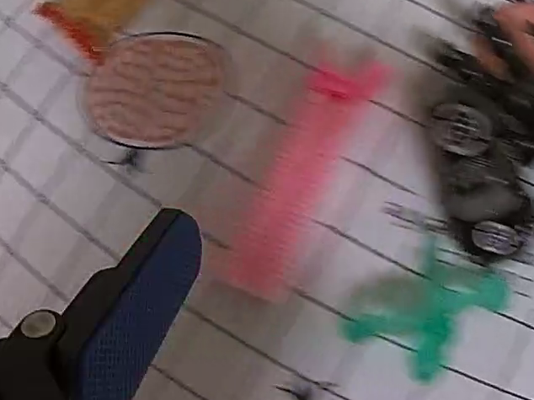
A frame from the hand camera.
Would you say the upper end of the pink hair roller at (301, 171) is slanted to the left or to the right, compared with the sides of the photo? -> Right
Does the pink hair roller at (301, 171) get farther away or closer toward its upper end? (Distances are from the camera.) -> Farther away
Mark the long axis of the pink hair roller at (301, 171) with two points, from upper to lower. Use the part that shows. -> (355, 48) and (249, 294)
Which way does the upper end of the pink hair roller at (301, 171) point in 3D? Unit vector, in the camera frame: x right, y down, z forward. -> [0.40, -0.90, 0.16]
